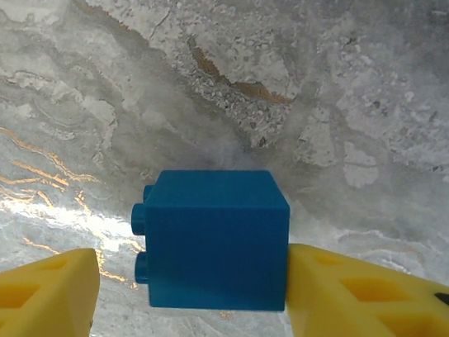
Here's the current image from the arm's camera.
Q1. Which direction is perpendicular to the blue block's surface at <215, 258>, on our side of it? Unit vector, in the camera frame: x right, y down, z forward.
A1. [0.07, 0.25, -0.96]

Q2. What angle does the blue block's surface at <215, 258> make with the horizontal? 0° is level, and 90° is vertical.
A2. 3 degrees.

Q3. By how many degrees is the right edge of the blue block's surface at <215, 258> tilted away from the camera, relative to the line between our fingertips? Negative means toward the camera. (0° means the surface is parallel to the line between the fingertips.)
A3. -2

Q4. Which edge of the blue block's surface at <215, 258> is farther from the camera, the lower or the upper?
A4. Lower.

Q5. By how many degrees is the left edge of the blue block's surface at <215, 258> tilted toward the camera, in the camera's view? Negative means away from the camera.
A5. 3

